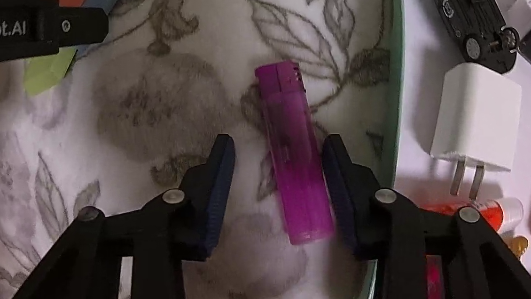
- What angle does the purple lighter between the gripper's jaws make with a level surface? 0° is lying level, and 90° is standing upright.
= 2 degrees.
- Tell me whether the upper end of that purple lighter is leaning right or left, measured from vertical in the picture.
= Left.
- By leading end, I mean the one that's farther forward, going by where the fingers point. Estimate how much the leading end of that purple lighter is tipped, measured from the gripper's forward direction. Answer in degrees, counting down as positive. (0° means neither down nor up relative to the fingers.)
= -59
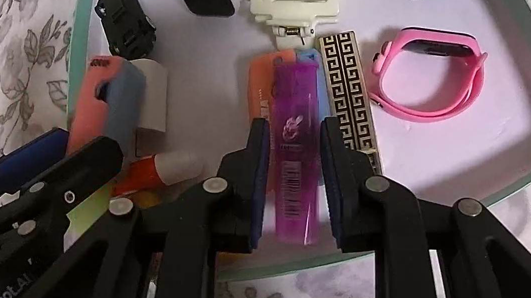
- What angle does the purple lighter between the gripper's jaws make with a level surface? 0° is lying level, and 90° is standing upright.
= 10 degrees.
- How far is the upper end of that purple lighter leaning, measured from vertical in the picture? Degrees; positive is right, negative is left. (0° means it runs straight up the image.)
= -1
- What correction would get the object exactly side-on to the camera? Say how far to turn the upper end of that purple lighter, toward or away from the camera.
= Turn it 8 degrees away from the camera.
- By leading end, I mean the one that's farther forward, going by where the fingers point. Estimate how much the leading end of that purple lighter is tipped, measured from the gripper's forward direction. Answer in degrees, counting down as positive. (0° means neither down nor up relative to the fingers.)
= -62
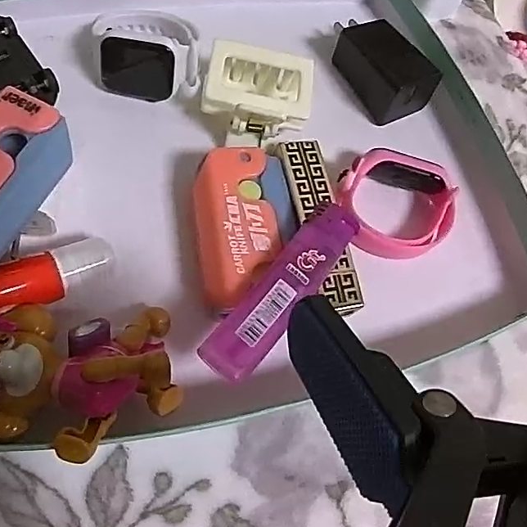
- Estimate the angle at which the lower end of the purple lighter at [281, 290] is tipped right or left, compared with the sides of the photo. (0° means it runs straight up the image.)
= 39 degrees left.
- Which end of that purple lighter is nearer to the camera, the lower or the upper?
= Lower.
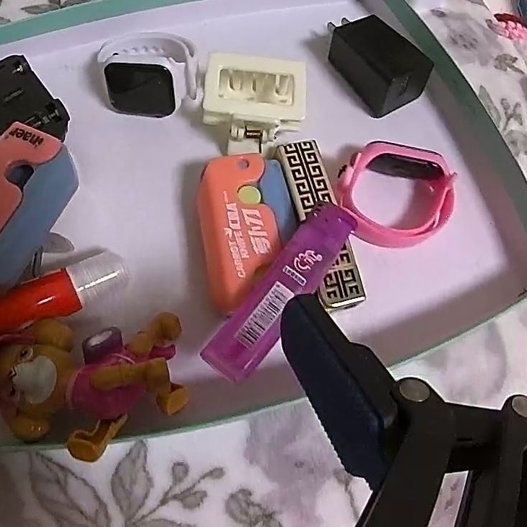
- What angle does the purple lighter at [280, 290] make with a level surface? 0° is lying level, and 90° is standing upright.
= 0 degrees.
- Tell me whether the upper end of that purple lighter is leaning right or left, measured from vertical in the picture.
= Right.
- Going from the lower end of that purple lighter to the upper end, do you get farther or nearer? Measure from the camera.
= Farther.
